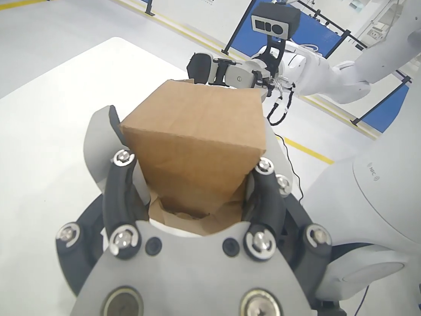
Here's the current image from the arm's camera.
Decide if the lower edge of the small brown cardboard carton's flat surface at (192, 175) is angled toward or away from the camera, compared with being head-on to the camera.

Away.

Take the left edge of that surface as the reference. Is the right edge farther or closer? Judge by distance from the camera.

Closer.

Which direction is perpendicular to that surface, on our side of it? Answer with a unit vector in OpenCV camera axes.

[-0.12, 0.71, -0.69]

